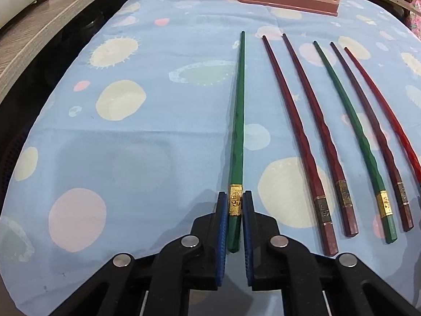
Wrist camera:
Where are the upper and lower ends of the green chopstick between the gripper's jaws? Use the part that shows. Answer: (242, 31) and (232, 252)
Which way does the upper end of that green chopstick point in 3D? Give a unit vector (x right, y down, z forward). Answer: x=0.11, y=-0.84, z=0.53
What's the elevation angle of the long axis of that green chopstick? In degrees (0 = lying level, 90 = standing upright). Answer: 2°
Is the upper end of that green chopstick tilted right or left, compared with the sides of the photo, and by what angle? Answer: right by 3°
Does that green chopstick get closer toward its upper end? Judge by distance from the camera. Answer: no
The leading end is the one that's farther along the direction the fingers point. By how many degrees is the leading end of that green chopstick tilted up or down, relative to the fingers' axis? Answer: up by 38°
